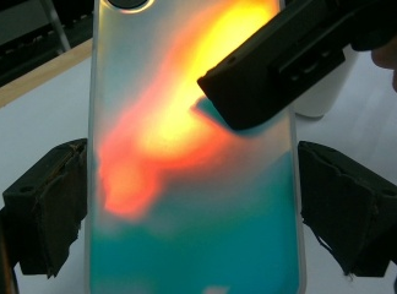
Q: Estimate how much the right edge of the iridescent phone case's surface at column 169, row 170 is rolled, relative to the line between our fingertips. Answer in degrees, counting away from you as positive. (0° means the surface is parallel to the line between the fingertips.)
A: 3
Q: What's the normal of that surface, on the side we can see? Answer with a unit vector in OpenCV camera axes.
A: [0.16, -0.18, -0.97]
